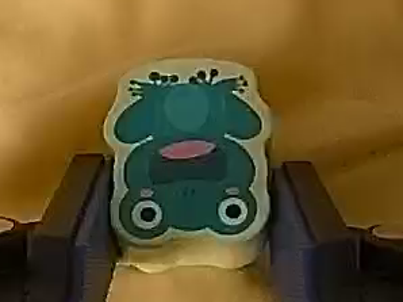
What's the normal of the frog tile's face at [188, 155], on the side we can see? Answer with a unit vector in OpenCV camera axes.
[-0.08, -0.35, -0.94]

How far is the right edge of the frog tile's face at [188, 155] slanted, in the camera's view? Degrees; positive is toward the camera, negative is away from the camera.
5

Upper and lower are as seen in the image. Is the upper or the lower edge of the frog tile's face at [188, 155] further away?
upper

